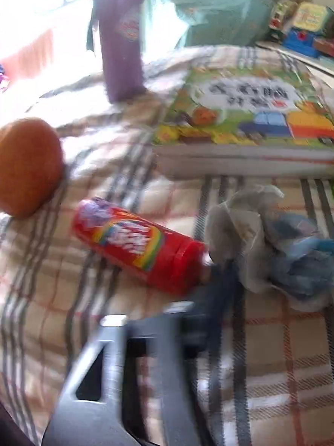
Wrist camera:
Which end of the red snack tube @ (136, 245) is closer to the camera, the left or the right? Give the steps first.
Ends: left (77, 205); right (200, 278)
Axis, right to left (right, down, forward): [-0.80, -0.36, 0.47]
Result: the right end
